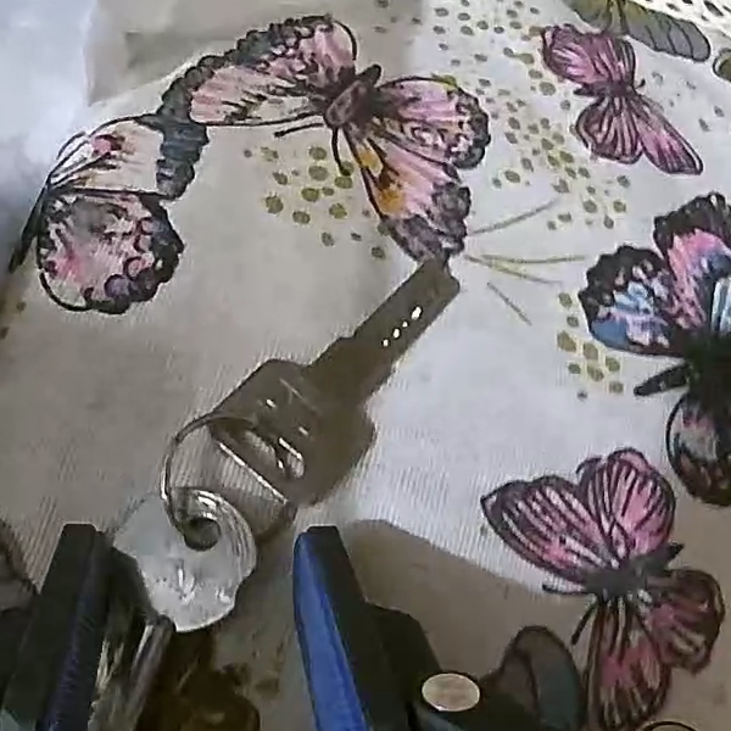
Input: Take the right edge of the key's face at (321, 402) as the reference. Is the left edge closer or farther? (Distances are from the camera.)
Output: closer
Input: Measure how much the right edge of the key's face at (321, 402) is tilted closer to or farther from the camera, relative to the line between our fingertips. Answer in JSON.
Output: {"direction": "farther", "degrees": 1}
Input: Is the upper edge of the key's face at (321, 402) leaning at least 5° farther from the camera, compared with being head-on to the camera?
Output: yes
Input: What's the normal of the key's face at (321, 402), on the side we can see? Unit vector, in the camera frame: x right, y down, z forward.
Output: [0.22, -0.42, -0.88]
